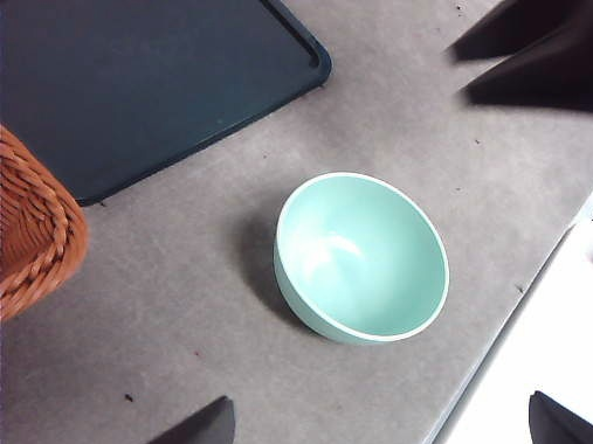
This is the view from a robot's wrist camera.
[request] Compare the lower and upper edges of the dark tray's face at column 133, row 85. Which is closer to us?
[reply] Lower
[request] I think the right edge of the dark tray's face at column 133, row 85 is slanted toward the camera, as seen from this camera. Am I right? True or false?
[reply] False
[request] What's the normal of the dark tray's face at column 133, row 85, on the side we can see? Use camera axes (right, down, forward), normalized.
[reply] (0.32, -0.51, -0.80)
